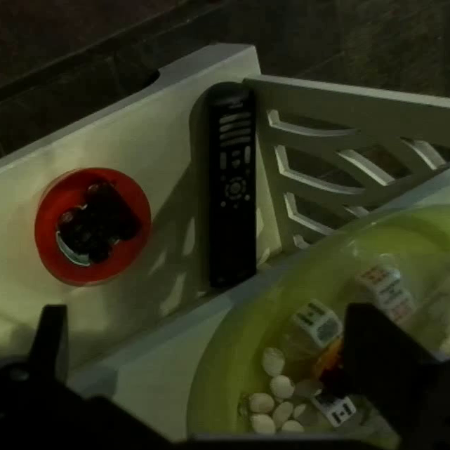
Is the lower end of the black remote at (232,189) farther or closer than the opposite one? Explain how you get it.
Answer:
Ends: lower (233,291); upper (231,81)
Axis, upper to lower (right, down, forward): x=0.02, y=0.88, z=0.47
Result: farther
